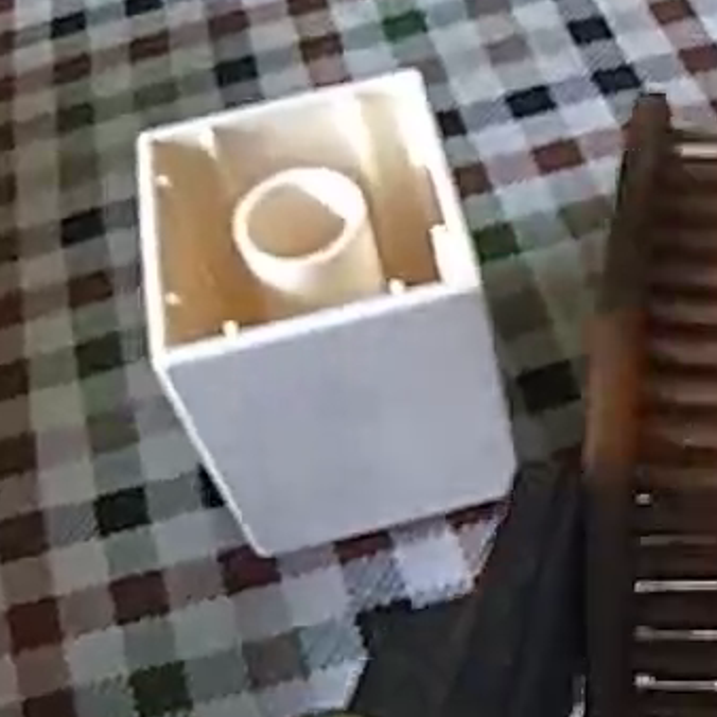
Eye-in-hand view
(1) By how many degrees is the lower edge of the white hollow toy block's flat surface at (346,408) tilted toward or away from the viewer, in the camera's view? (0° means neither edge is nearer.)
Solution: Away from the viewer by 54°
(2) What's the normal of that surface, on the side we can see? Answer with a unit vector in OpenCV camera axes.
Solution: [0.16, 0.78, -0.60]
